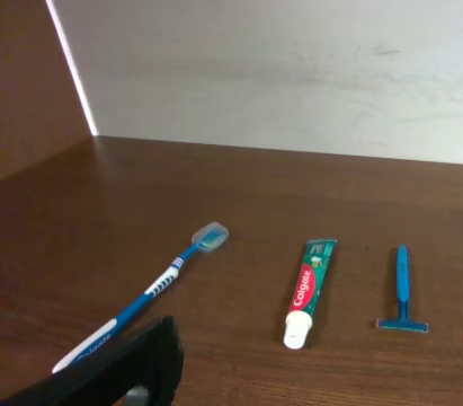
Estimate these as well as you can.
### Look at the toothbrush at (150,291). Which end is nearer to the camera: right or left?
Left

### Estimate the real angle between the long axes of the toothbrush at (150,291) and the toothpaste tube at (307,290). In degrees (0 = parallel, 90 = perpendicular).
12°

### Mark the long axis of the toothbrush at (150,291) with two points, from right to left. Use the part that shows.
(222,224) and (58,377)

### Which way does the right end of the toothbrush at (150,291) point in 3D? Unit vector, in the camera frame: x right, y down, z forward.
(0.52, -0.48, 0.71)

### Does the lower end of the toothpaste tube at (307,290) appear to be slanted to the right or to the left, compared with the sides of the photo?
Left

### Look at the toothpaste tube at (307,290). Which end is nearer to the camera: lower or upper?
Lower

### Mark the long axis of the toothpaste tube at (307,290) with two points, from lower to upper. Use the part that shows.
(291,348) and (322,236)

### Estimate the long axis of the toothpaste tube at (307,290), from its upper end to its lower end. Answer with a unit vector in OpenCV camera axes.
(-0.35, 0.46, -0.82)

